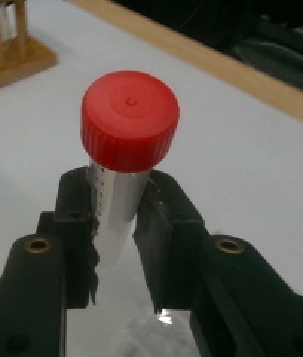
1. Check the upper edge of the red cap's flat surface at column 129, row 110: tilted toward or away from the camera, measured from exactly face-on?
Away from the camera.
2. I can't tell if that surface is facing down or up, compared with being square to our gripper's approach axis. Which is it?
Up.
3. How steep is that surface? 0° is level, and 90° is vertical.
15°.
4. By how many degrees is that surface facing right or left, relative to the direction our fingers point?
1° left.
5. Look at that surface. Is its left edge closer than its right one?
Yes.
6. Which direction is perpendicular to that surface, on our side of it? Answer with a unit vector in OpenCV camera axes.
x=0.18, y=-0.42, z=-0.89
